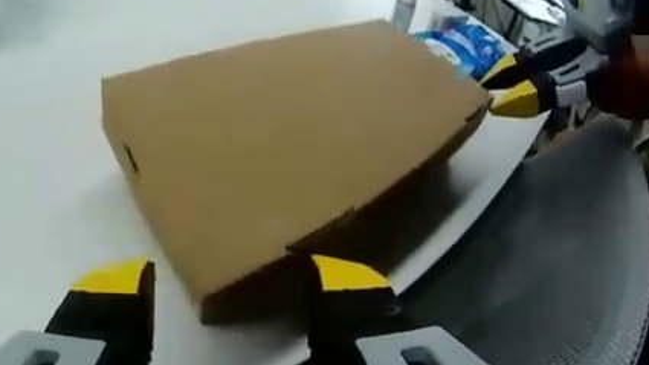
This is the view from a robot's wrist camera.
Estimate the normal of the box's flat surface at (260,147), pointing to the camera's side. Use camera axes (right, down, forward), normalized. (0.31, -0.55, -0.77)
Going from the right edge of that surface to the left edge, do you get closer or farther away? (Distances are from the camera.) Closer
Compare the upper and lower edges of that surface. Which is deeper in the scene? Upper
